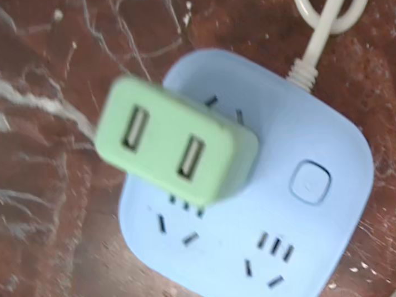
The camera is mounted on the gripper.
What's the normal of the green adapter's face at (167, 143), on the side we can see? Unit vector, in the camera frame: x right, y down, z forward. (-0.33, 0.03, -0.94)
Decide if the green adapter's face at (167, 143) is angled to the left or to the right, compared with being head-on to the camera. To the left.
